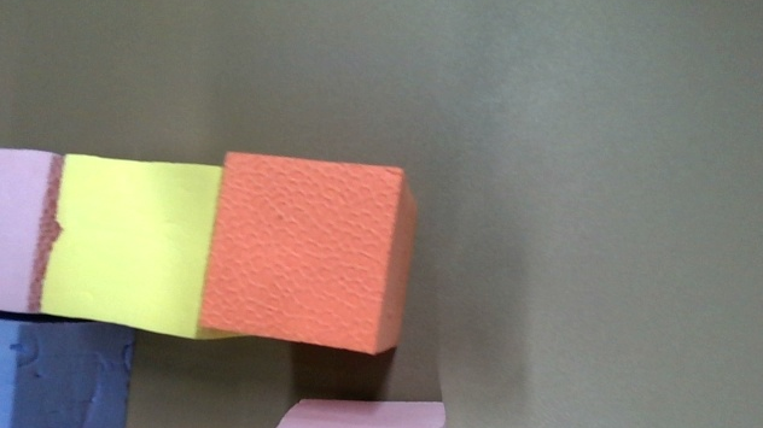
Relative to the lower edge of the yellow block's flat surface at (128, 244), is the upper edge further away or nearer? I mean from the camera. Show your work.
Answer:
Normal (right, down, forward): x=-0.14, y=-0.22, z=-0.96
Result: Further away
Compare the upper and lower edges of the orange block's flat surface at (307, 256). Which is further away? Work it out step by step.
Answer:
Normal (right, down, forward): x=-0.14, y=-0.25, z=-0.96
Result: Upper
